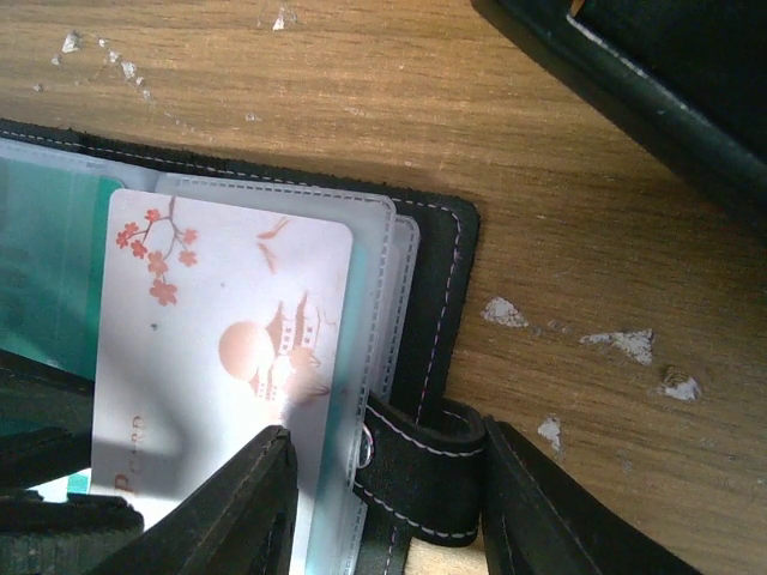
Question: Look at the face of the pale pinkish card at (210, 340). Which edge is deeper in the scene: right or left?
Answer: The left edge.

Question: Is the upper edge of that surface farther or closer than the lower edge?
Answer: Closer.

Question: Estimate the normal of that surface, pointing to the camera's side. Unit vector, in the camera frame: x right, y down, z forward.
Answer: (-0.23, 0.09, -0.97)

